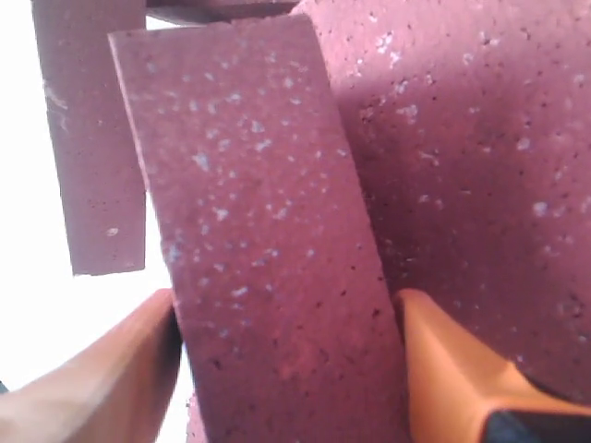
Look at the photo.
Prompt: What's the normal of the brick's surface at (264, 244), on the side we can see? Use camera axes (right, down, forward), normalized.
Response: x=0.23, y=-0.06, z=-0.97

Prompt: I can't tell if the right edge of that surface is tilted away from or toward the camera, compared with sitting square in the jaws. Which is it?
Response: Away from the camera.

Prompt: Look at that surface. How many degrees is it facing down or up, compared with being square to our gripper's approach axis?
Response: Up by 27°.

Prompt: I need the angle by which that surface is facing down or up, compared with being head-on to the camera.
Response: Up by 1°.

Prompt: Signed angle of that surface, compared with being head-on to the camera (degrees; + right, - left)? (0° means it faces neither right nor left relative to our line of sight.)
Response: 10

